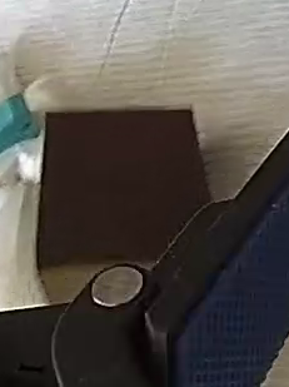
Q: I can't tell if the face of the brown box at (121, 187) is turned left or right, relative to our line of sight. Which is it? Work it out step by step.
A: Normal (right, down, forward): x=-0.16, y=-0.77, z=-0.62
Result: left
